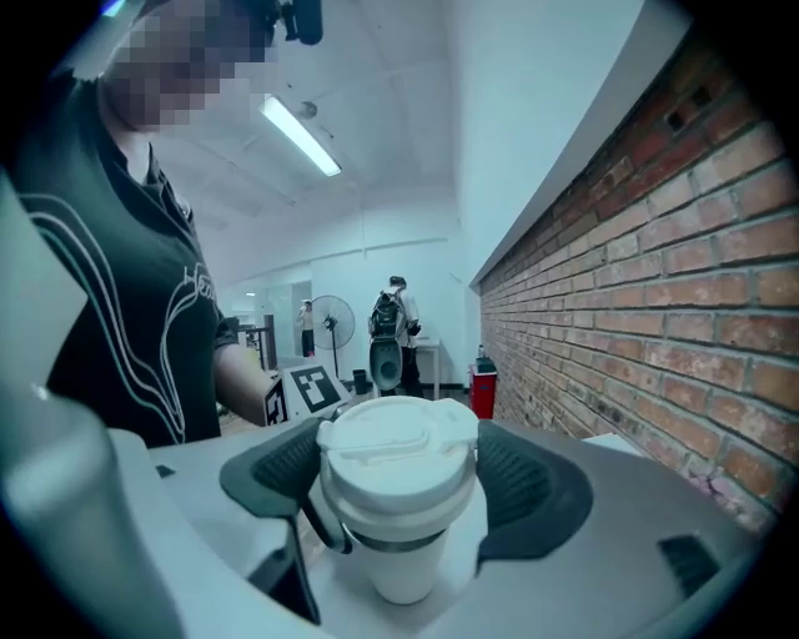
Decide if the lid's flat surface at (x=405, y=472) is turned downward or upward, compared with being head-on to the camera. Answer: upward
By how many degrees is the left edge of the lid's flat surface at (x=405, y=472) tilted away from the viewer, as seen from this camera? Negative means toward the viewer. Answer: 4
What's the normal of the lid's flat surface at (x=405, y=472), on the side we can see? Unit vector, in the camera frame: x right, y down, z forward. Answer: x=-0.08, y=-0.93, z=-0.35
